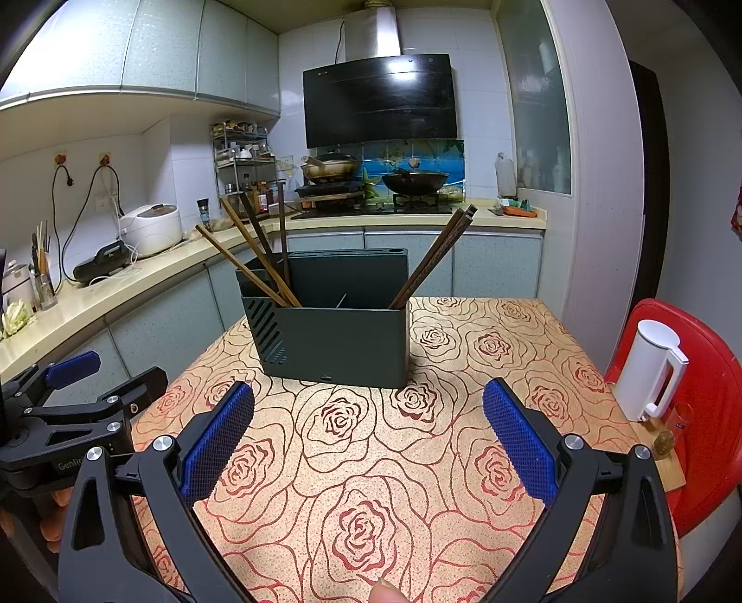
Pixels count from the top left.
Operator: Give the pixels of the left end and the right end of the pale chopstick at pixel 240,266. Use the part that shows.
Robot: 196,224 and 286,307
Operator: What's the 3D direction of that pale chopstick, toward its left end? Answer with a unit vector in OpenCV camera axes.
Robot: (-0.62, -0.62, -0.47)
